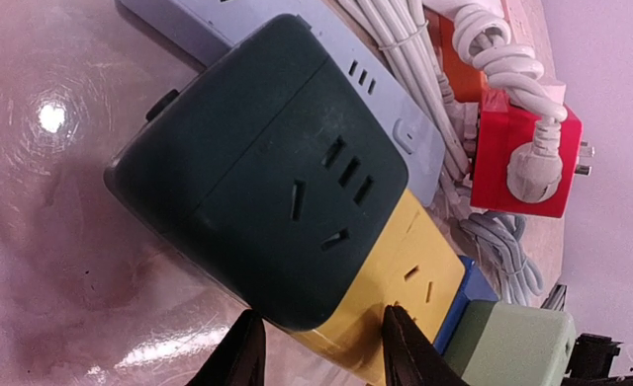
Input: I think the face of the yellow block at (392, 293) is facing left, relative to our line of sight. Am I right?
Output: Nope.
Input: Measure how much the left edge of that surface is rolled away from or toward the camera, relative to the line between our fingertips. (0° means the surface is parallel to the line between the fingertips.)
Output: 38° toward.
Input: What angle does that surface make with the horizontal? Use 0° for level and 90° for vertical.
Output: 2°.
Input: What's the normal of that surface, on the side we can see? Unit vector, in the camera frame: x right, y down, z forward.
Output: [0.60, 0.04, -0.80]
